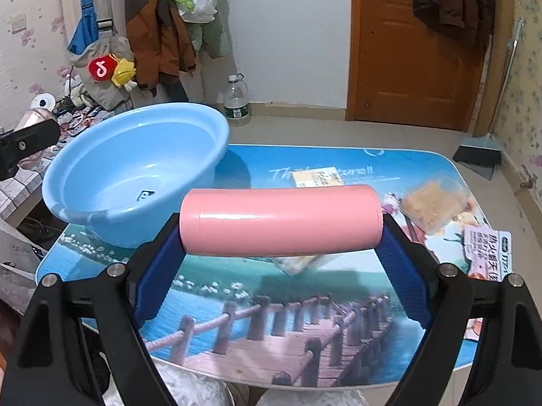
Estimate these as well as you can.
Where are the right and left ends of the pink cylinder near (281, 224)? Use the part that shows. (382, 214) and (179, 225)
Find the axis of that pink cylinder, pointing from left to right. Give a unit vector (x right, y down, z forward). x=1.00, y=-0.05, z=-0.03
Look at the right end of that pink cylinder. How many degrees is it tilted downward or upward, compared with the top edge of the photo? 3 degrees up
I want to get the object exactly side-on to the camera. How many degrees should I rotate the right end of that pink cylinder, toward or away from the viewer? 0 degrees
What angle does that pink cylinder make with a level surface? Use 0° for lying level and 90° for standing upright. 0 degrees
